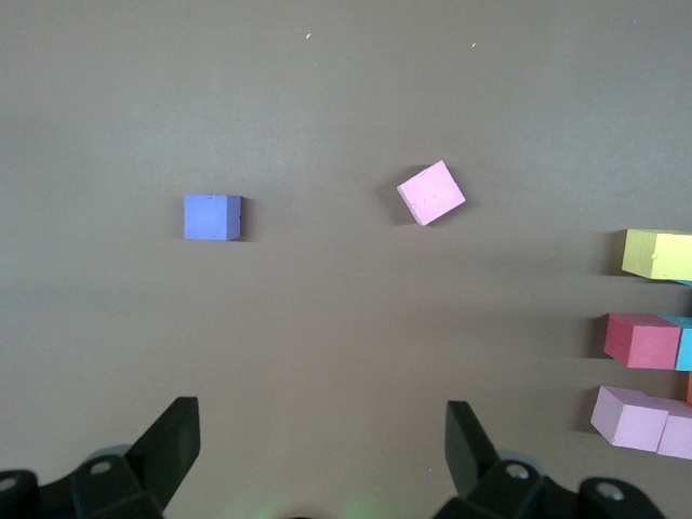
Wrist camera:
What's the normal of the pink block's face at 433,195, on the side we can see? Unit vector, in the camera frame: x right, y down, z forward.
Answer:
x=-0.07, y=0.15, z=-0.99
